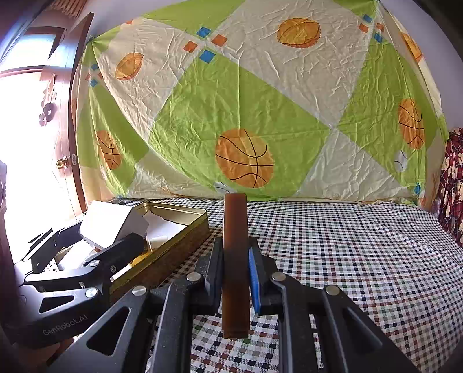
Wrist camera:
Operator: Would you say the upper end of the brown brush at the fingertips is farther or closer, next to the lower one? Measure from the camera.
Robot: farther
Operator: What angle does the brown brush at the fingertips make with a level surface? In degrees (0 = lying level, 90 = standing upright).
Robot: 38°
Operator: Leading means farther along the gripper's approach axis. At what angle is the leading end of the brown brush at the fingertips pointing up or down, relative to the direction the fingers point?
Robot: 42° up
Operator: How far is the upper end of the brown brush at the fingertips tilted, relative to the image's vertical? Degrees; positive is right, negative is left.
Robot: 0
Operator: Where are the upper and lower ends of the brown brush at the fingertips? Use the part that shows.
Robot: (235, 193) and (236, 338)
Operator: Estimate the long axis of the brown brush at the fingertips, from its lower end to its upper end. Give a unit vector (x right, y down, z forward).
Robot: (0.01, -0.81, 0.59)
